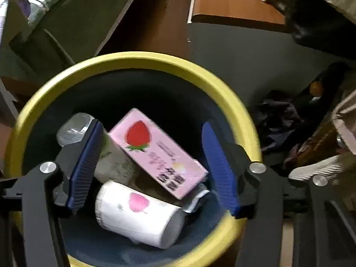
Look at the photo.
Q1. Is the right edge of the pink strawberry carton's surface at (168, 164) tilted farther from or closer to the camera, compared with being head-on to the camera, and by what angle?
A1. 0 degrees

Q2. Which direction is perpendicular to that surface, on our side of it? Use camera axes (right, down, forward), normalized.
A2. x=0.05, y=-0.06, z=-1.00

